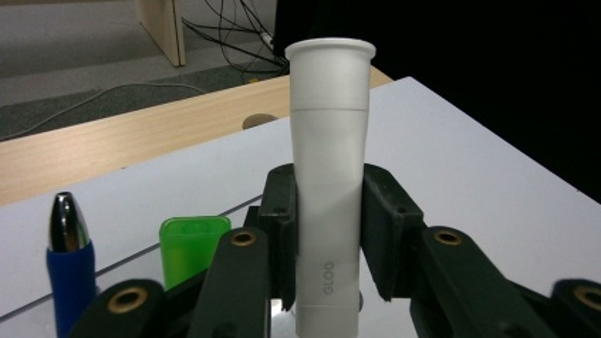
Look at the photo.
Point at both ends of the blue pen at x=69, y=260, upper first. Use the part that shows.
x=63, y=192 and x=76, y=333

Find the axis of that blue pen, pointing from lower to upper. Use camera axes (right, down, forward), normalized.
[0.07, -0.98, -0.20]

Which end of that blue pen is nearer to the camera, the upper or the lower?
Upper.

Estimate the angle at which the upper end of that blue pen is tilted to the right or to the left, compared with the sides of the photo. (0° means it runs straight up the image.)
Left by 5°.

